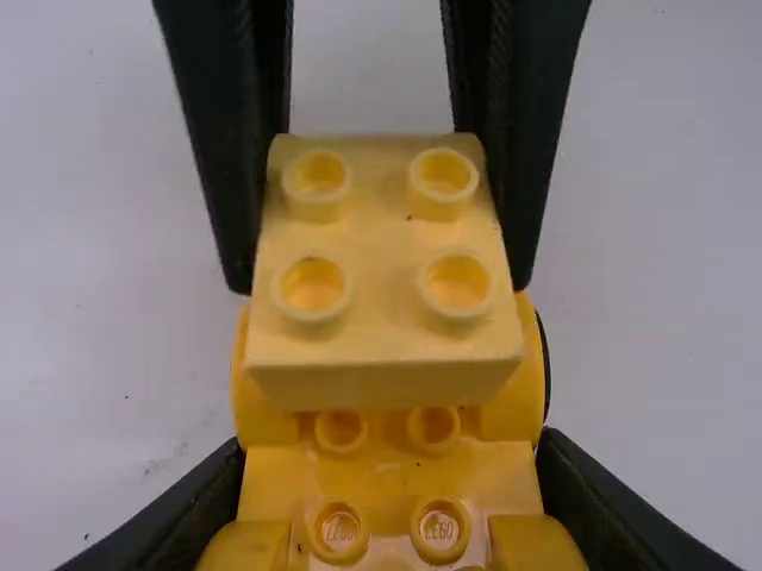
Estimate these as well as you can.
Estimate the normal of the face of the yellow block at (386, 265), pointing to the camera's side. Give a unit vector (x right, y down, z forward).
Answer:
x=-0.01, y=-0.43, z=-0.90
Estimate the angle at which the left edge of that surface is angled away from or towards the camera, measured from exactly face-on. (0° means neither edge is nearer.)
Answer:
0 degrees
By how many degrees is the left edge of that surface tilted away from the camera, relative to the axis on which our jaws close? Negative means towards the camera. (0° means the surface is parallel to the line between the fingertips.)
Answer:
-1
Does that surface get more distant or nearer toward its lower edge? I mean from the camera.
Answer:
nearer
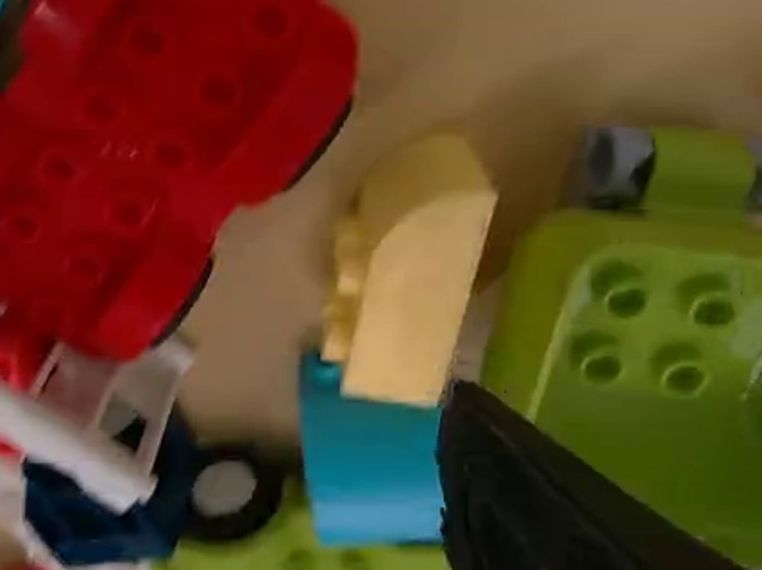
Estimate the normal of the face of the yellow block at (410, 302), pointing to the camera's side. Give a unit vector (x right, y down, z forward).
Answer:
x=0.05, y=0.49, z=-0.87
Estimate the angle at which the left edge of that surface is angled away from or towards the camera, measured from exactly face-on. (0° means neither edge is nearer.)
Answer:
6 degrees towards
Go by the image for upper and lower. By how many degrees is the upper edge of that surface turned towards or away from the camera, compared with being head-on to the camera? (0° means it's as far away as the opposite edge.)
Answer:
31 degrees towards
